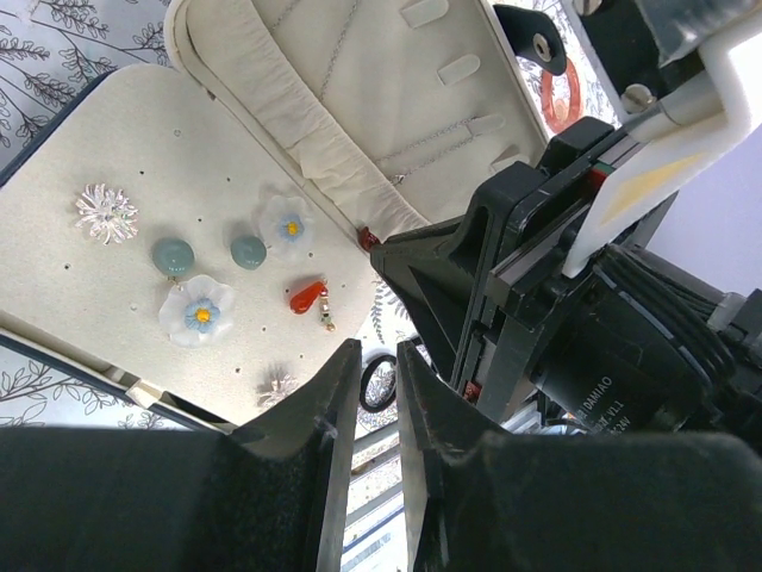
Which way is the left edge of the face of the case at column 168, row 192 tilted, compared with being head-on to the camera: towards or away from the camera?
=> Towards.
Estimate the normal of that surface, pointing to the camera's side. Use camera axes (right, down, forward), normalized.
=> [0.70, 0.07, -0.71]
